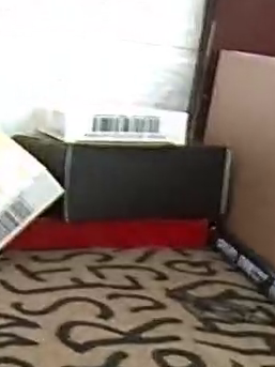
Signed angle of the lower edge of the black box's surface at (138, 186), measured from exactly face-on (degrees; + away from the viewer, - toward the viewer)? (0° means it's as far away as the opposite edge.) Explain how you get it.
Normal (right, down, forward): [0.43, 0.29, -0.86]
Result: 19
